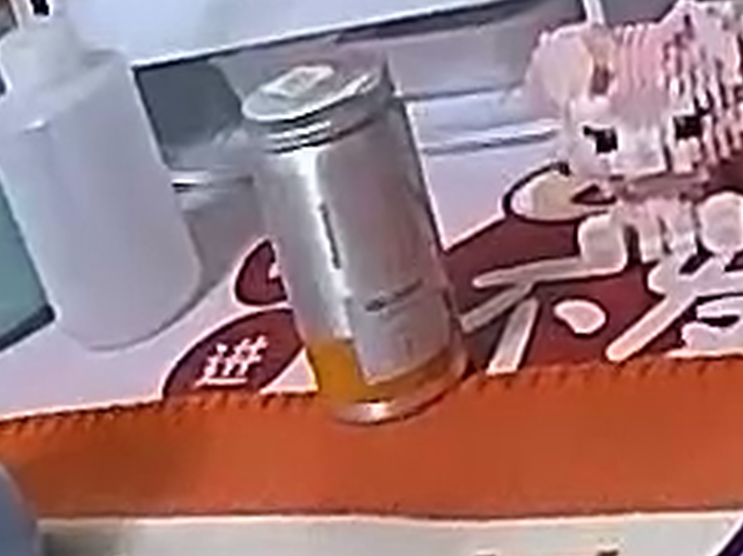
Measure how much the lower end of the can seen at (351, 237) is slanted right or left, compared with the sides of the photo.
Right by 14 deg

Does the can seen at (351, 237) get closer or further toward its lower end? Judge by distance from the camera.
Further

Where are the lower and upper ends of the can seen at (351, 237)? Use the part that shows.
(399, 415) and (308, 59)

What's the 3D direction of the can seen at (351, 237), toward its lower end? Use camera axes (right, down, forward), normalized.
[0.26, 0.90, 0.35]

